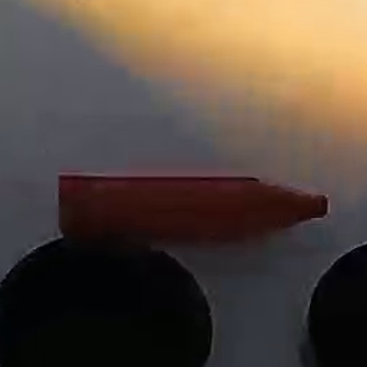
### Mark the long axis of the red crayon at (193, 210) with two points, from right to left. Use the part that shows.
(328, 210) and (57, 206)

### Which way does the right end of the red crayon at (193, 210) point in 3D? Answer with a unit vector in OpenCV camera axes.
[0.99, 0.02, 0.16]

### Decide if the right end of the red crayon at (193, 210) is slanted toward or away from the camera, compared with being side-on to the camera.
away

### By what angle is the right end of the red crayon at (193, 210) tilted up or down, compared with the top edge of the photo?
down by 1°

